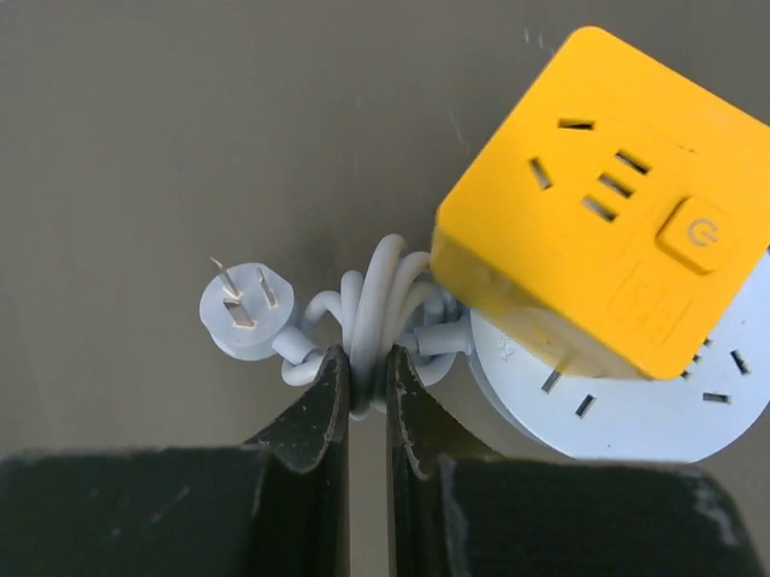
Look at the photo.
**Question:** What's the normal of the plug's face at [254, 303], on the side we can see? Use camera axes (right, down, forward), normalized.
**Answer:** (-0.14, -0.23, -0.96)

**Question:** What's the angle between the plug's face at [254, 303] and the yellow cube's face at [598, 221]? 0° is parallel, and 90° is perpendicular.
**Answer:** 7 deg

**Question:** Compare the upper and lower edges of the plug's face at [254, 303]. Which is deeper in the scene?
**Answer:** upper

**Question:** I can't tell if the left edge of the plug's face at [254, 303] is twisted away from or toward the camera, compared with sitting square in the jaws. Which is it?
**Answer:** away

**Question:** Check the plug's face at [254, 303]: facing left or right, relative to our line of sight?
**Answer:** left

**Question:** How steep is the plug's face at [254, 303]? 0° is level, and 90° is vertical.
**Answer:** 14 deg

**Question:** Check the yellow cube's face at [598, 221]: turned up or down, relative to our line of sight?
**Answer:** up

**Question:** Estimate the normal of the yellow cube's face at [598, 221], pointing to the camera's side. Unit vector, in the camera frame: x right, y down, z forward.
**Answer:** (-0.15, -0.11, -0.98)

